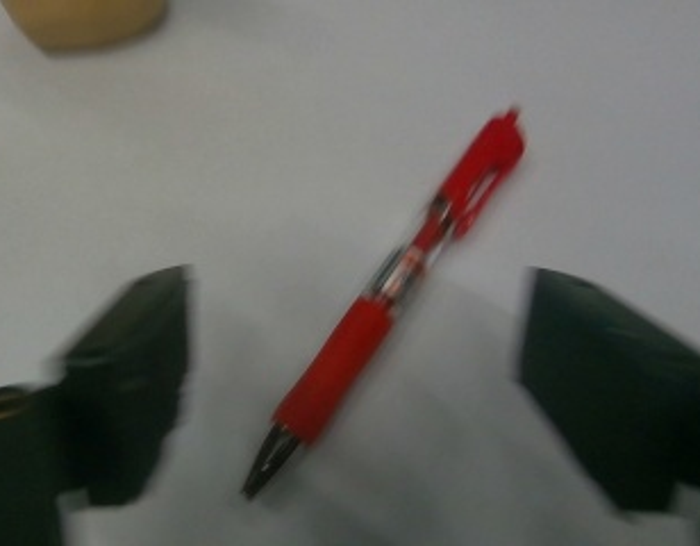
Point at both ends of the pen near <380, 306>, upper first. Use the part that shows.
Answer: <520, 113> and <243, 492>
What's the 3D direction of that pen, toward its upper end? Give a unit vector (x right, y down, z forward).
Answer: [0.54, -0.68, 0.49]
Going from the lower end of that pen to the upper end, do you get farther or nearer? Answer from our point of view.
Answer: farther
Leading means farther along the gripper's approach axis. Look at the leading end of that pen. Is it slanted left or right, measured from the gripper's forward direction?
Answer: right
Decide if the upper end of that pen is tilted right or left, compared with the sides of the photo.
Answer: right
